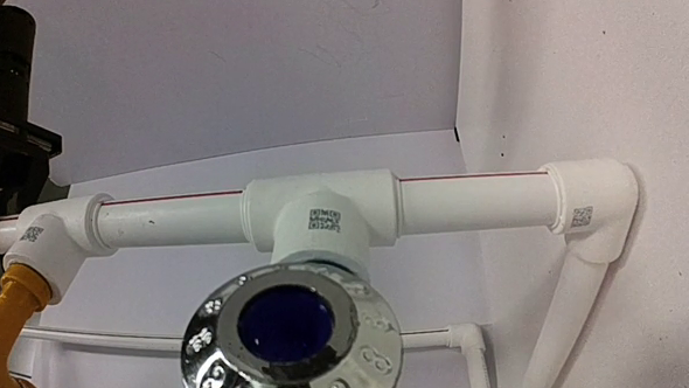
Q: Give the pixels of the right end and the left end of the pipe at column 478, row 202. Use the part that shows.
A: column 556, row 196 and column 400, row 208
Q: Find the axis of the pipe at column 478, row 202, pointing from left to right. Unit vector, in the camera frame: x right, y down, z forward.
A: [1.00, -0.08, -0.02]
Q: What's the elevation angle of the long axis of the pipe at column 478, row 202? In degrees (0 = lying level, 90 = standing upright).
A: 86 degrees.
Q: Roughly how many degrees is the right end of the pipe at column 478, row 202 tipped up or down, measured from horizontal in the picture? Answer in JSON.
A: {"direction": "up", "degrees": 4}
